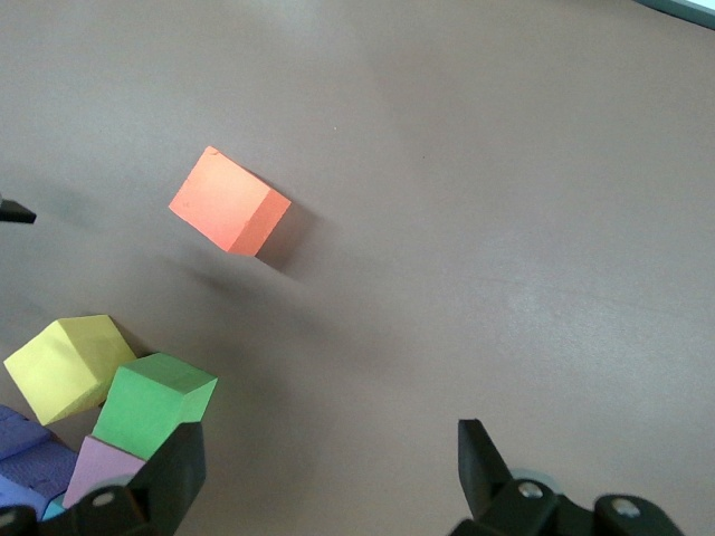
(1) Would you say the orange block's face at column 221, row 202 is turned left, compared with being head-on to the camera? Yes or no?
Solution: yes
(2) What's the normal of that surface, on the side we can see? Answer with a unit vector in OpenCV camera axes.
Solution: [-0.15, -0.03, -0.99]
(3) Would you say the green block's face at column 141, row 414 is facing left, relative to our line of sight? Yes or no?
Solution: yes
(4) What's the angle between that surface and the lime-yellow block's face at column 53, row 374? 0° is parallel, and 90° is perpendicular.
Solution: 1°
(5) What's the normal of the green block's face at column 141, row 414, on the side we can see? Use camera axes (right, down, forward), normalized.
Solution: [-0.12, -0.05, -0.99]
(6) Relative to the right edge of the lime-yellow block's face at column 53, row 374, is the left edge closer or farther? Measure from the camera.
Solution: farther
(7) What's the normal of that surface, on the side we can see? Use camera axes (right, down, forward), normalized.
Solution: [-0.14, -0.04, -0.99]
